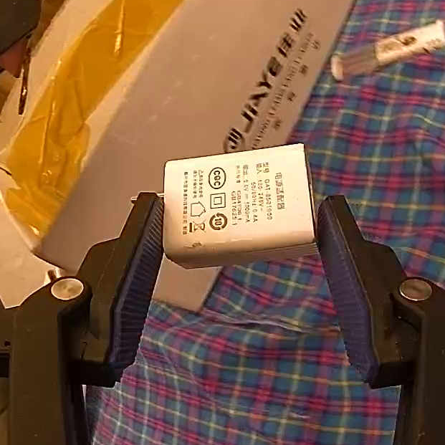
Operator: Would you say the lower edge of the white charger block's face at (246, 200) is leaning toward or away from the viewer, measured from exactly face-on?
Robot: Toward
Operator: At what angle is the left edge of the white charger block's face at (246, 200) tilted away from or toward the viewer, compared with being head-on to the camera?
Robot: 11° away
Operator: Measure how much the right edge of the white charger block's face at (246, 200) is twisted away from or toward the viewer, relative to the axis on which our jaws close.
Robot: 12° toward
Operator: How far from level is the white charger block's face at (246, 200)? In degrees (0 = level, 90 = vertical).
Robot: 27°
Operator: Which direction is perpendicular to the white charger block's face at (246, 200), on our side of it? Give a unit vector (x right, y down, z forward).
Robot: [-0.23, -0.28, -0.93]
